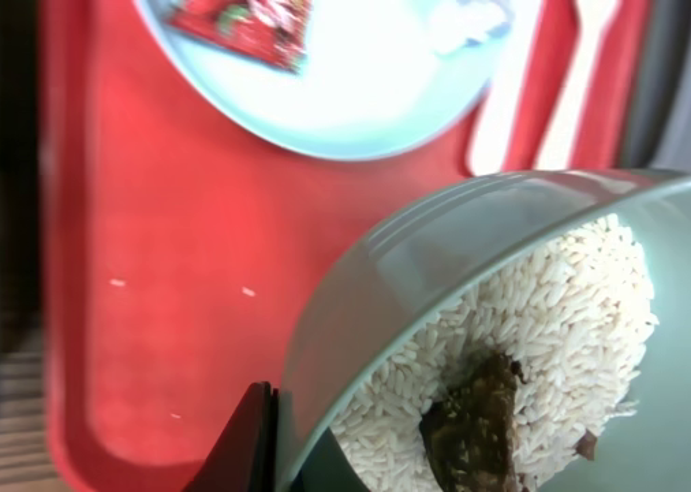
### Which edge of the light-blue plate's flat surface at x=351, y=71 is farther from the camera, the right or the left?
Right.

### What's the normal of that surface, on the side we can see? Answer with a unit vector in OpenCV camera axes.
[0.49, 0.17, -0.86]

